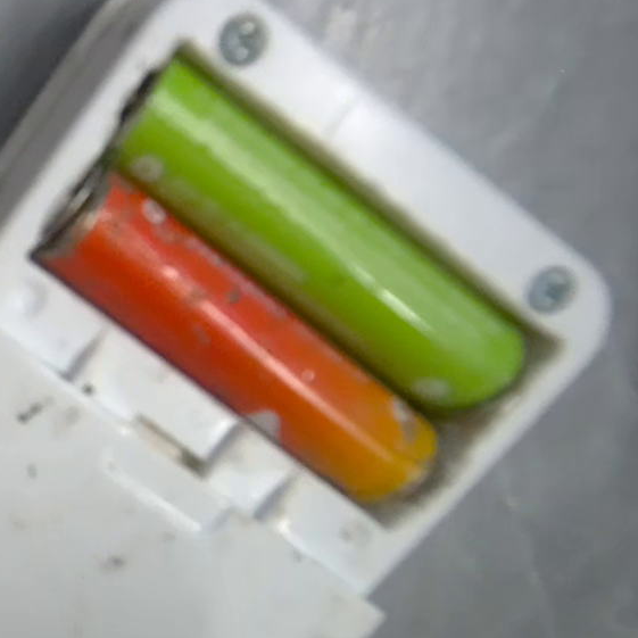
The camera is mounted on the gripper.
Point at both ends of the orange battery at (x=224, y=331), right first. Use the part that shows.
(x=414, y=484) and (x=67, y=206)
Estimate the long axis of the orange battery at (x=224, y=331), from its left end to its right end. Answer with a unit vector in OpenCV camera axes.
[0.62, 0.58, 0.53]
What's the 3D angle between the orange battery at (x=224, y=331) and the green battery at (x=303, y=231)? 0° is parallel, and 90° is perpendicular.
0°
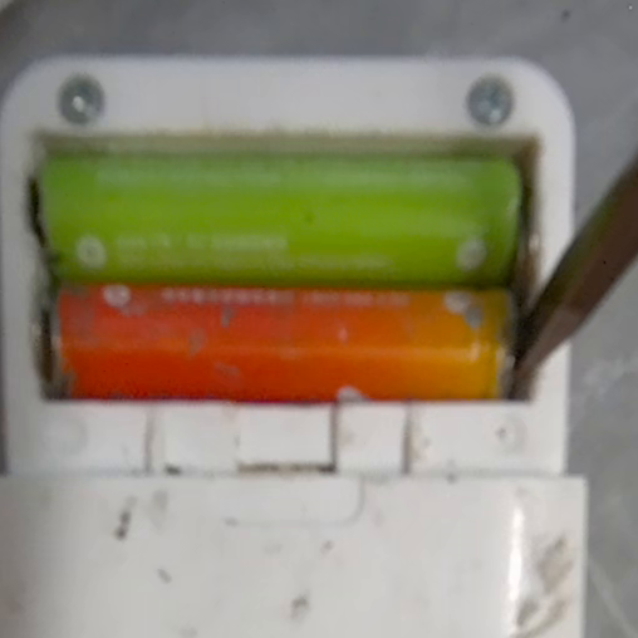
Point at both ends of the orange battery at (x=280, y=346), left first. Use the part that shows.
(x=48, y=337) and (x=509, y=356)
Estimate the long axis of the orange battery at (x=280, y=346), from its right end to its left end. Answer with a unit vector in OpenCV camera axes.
[-1.00, -0.04, -0.02]
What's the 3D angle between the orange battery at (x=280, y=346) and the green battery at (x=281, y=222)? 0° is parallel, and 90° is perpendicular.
3°
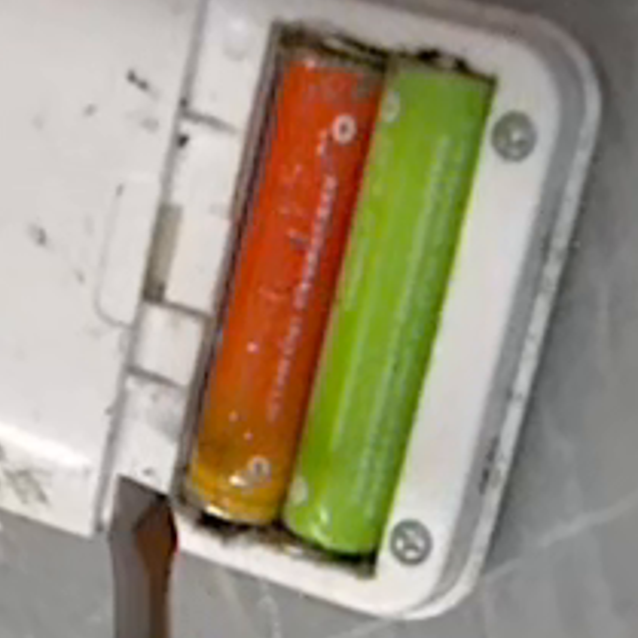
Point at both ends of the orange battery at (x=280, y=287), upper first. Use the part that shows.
(x=337, y=46) and (x=224, y=521)
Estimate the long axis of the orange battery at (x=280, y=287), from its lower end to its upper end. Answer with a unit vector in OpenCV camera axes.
[0.25, -0.96, -0.09]
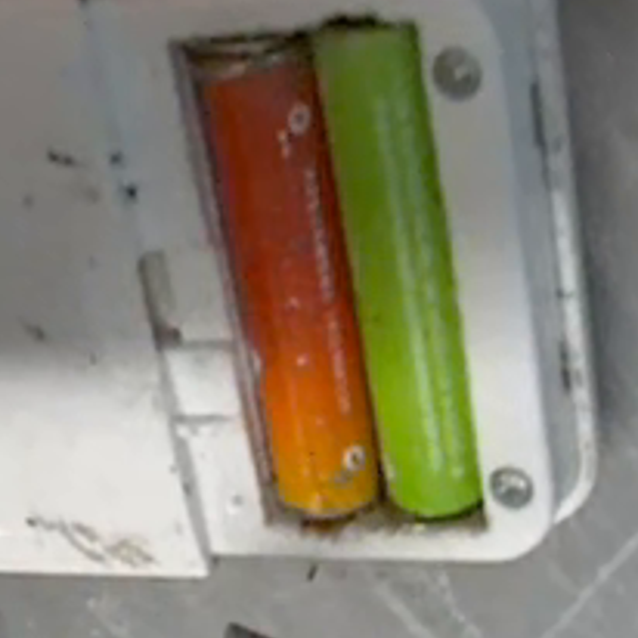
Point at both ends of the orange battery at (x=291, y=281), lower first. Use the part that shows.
(x=333, y=522) and (x=247, y=31)
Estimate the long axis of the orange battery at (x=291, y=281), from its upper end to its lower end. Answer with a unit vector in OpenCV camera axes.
[0.17, 0.93, 0.33]
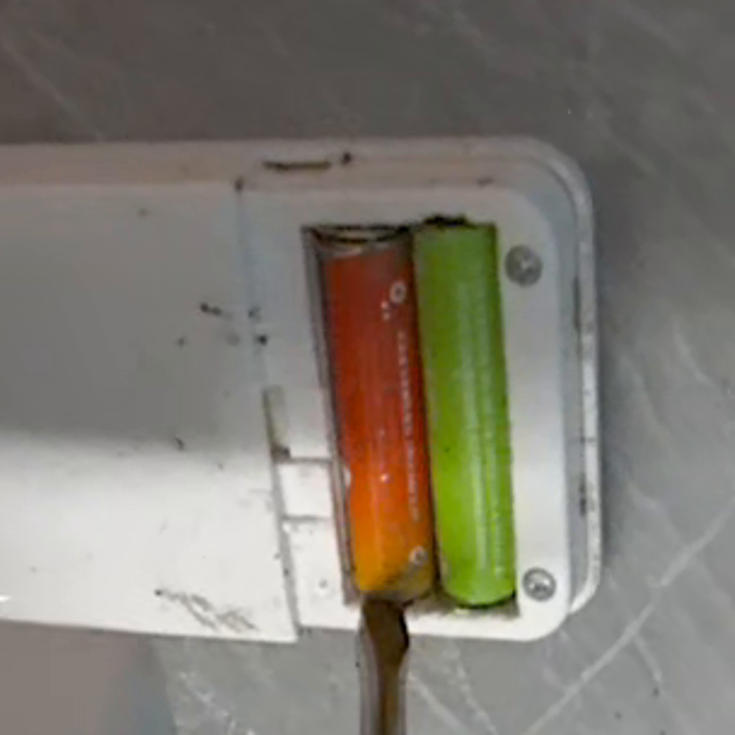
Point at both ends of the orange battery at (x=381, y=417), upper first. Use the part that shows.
(x=368, y=228) and (x=394, y=600)
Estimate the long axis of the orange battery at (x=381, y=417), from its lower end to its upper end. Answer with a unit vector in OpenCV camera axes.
[-0.07, -0.96, -0.25]
